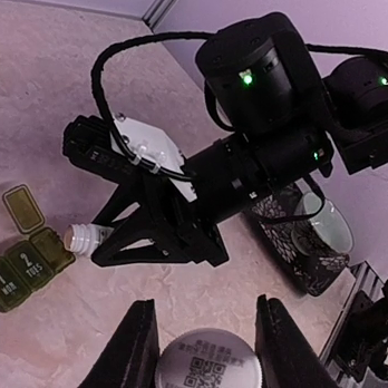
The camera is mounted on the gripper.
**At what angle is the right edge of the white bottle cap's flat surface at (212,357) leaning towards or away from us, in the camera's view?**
2° away

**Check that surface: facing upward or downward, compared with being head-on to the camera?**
up

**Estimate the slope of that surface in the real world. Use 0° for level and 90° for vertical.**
39°

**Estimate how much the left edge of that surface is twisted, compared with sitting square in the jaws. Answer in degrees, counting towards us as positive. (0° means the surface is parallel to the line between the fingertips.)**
1

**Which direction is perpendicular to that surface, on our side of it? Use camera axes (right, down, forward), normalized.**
(-0.01, -0.54, -0.84)

